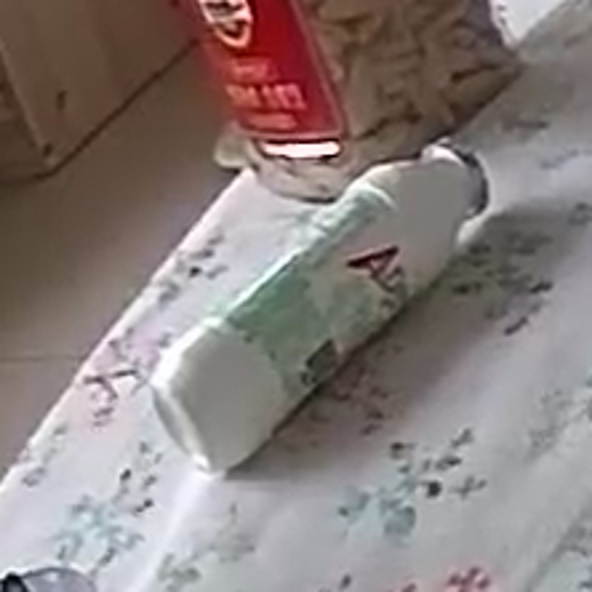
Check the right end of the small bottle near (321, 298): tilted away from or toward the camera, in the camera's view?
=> Away from the camera
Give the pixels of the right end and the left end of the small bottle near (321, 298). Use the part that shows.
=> (478, 166) and (173, 438)
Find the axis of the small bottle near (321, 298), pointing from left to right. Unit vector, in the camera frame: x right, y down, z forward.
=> (0.74, -0.58, 0.34)
